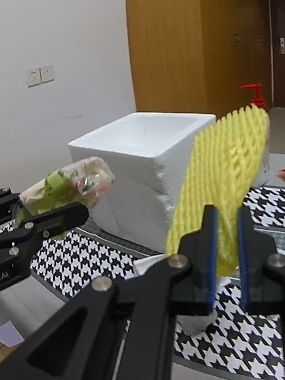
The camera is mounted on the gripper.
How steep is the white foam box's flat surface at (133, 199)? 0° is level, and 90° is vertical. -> 89°.
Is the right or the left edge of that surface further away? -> Left.
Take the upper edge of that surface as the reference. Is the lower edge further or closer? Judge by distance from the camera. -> Further.
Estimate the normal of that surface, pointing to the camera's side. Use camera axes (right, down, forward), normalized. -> (-0.59, 0.51, -0.63)
